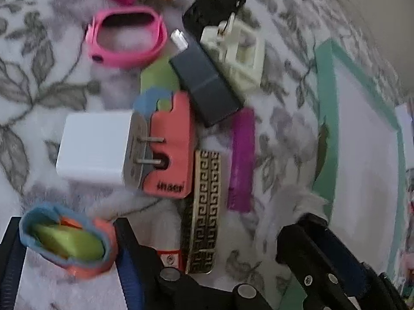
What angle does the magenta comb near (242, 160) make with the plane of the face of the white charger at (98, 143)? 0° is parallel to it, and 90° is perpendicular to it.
1 degree.
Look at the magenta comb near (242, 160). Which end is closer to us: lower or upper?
The lower end.
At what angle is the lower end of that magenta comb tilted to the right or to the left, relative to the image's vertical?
3 degrees to the left.
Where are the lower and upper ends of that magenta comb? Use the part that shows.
(237, 212) and (243, 107)
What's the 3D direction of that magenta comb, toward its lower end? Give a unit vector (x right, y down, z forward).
(-0.09, 0.95, -0.29)
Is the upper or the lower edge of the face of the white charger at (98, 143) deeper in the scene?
The upper edge.
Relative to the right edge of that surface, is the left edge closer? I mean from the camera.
Nope.
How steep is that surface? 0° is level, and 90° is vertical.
34 degrees.
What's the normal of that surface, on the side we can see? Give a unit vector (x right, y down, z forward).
(-0.10, -0.28, -0.96)
